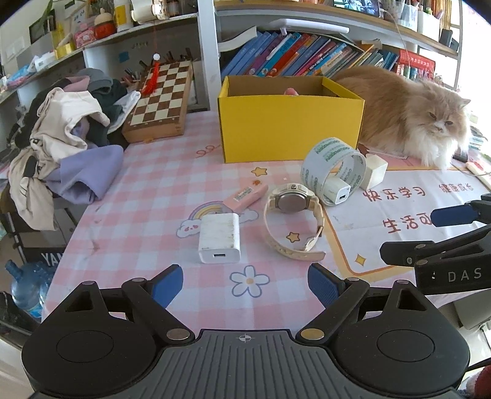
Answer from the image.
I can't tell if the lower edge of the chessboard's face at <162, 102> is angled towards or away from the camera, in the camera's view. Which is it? Towards
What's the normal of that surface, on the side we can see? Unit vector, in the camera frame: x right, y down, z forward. x=-0.03, y=-0.41, z=-0.91
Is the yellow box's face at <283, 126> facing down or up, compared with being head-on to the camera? Down
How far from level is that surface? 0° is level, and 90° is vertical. 89°
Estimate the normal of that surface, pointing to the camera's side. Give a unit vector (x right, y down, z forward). x=0.01, y=0.66, z=-0.75
